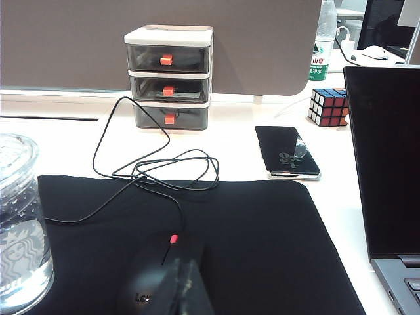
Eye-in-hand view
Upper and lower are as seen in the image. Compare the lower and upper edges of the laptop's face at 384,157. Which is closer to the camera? lower
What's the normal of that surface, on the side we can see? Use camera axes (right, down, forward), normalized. (-0.10, -0.20, -0.98)
